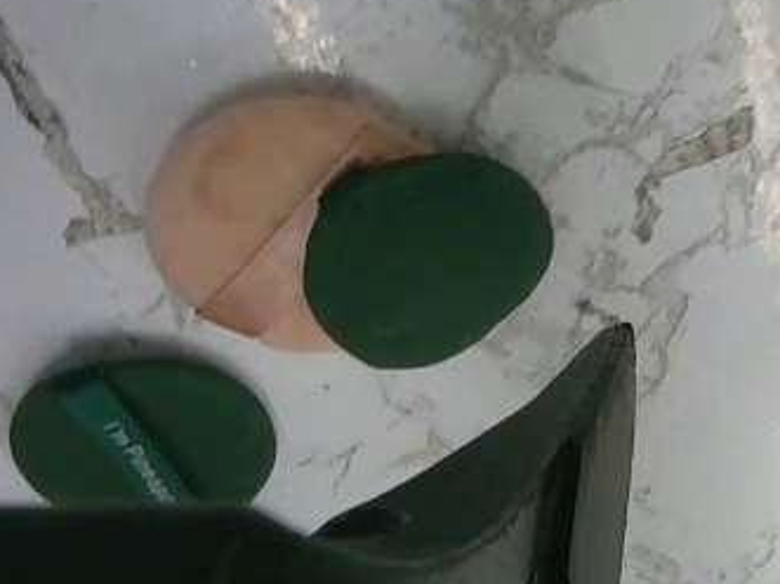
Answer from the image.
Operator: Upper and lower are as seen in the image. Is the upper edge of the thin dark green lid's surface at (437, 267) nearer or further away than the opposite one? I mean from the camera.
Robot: Nearer
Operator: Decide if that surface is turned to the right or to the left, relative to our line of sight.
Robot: Right
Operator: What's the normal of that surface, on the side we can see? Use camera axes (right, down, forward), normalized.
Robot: [0.28, 0.51, -0.81]
